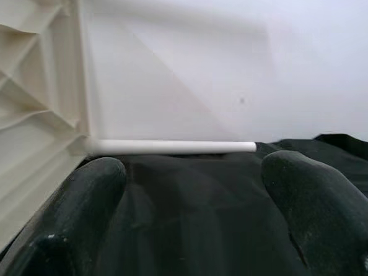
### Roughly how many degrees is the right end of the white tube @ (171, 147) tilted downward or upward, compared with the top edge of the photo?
0 degrees

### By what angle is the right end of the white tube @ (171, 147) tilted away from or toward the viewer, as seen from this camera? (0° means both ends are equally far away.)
0 degrees

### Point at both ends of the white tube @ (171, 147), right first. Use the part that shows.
(256, 147) and (86, 147)

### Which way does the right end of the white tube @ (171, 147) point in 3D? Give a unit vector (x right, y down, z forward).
[1.00, 0.00, 0.06]

